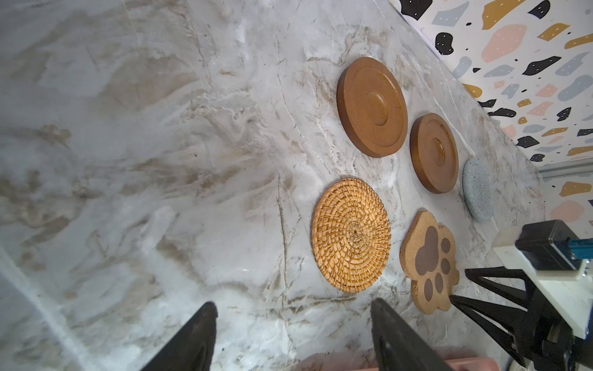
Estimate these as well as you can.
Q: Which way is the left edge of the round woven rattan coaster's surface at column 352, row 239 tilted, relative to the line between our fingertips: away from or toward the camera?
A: toward
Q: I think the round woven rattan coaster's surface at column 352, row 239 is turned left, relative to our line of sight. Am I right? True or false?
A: false
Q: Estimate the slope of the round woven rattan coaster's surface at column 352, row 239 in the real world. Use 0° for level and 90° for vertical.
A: 0 degrees
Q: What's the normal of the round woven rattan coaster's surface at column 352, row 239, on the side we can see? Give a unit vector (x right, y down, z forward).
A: (0.50, -0.14, -0.86)
